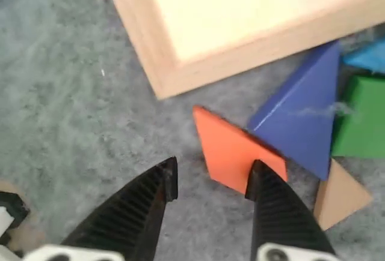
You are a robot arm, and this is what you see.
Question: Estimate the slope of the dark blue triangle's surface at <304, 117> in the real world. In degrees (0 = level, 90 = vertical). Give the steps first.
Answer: Normal (right, down, forward): [0.03, 0.46, -0.89]
Up: [0.01, 0.46, -0.89]
Result: 1 degree.

